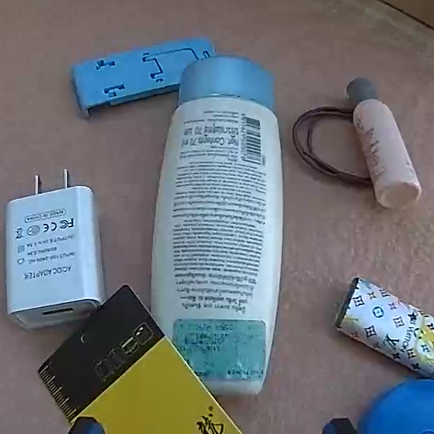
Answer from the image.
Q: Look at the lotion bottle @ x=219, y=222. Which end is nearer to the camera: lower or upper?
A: The lower end.
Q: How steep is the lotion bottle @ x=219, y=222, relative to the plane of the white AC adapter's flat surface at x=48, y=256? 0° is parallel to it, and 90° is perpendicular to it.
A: 4 deg.
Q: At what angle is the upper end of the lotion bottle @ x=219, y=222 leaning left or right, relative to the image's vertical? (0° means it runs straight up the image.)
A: 3 deg right.
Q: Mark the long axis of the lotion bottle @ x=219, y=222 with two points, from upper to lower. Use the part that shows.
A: x=227, y=51 and x=211, y=395
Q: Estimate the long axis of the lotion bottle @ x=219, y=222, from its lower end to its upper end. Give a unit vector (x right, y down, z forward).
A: (0.04, -0.90, 0.43)
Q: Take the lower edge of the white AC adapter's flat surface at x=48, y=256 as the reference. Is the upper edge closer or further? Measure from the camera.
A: Further.
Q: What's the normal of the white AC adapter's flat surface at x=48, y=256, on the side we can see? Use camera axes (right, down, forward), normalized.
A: (0.05, -0.49, -0.87)
